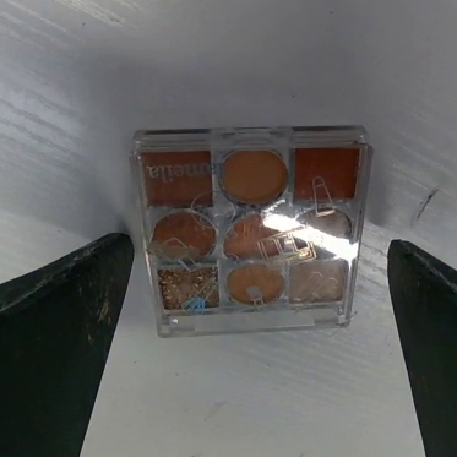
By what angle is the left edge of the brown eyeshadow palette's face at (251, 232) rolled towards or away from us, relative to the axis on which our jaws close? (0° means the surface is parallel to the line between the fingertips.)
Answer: 8° towards
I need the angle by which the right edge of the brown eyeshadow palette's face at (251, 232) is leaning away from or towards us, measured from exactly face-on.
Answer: 7° away
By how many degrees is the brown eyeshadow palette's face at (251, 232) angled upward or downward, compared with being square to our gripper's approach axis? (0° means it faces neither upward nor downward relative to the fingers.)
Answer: 17° up
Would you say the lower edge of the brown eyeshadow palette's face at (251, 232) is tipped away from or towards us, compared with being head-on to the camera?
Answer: away
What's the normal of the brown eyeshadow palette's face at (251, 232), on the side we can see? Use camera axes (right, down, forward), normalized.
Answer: [0.05, 0.61, -0.79]
